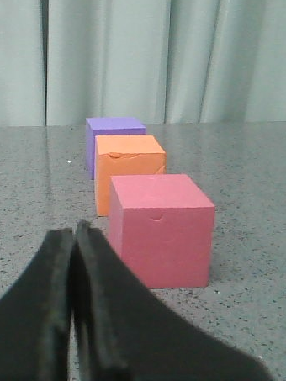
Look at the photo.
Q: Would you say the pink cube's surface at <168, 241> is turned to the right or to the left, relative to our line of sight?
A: To the right
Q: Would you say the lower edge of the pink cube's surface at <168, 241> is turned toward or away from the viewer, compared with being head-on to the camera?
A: Away from the viewer
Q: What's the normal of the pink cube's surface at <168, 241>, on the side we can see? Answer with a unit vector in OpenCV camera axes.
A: x=0.18, y=0.38, z=-0.91
